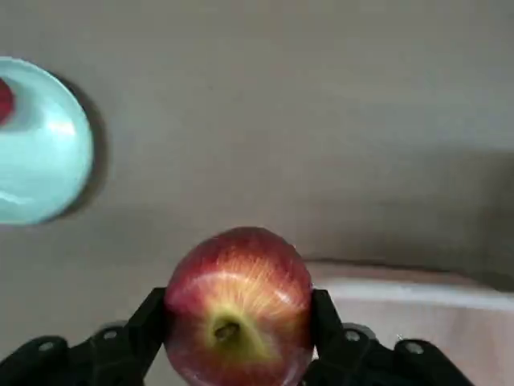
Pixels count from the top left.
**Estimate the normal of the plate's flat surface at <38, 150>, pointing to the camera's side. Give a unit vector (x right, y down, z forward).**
(0.00, 0.07, -1.00)

